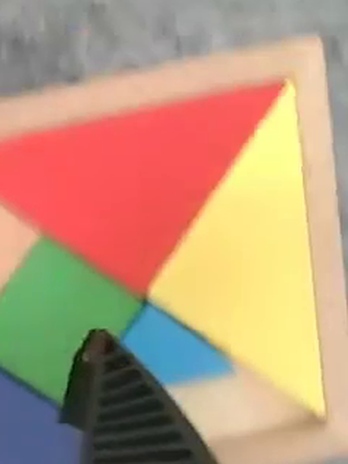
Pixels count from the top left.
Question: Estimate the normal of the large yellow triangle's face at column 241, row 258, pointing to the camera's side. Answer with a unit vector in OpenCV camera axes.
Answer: (0.53, 0.14, -0.84)

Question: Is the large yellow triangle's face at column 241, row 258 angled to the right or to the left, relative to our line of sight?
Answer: Right

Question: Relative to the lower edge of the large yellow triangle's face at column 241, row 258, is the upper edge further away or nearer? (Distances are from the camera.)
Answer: Nearer

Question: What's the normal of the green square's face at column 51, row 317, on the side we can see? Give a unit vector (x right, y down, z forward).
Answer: (0.46, 0.15, -0.88)

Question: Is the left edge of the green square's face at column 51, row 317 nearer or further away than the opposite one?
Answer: Nearer

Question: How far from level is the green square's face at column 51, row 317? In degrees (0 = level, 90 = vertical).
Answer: 5 degrees

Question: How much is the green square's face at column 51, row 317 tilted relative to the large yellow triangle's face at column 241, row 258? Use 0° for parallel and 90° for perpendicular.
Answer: 5 degrees

